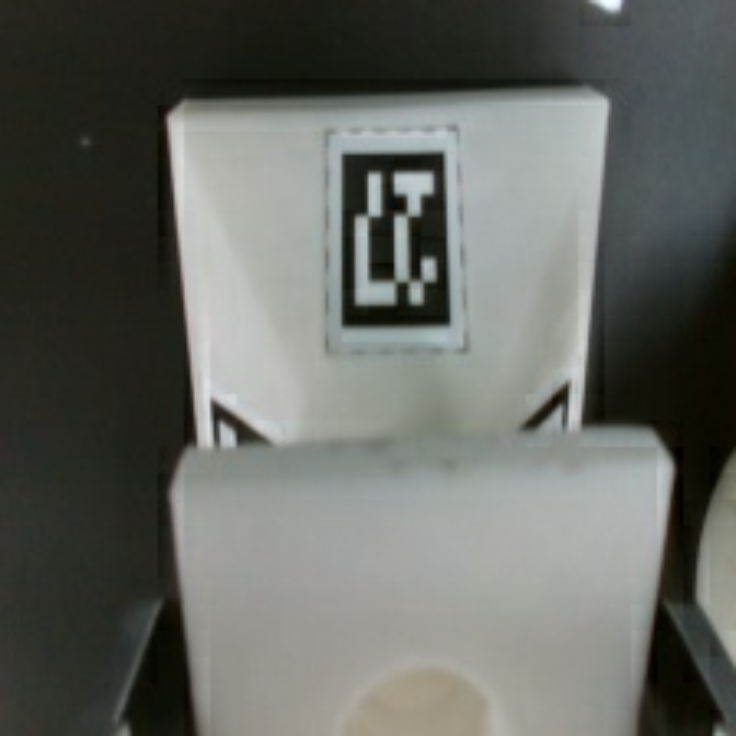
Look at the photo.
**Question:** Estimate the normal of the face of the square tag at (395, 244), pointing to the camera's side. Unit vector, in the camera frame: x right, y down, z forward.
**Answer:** [-0.02, -0.07, -1.00]

